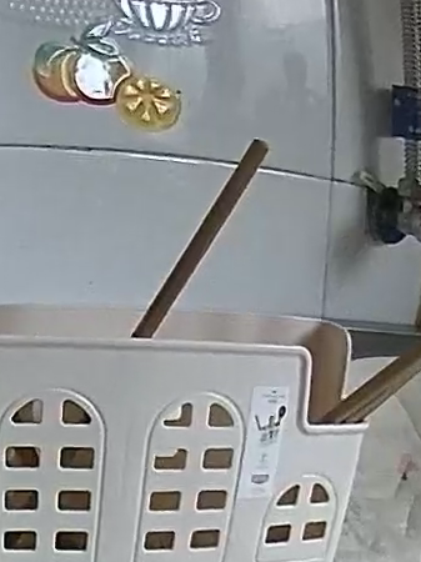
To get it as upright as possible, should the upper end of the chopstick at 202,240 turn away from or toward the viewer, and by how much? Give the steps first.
Ends: upper 264,141; lower 139,339
Axis, lower to upper (right, down, forward): [0.55, -0.83, -0.05]
Up: [0.10, -0.99, -0.14]
Result: Turn it toward the viewer by 4°.
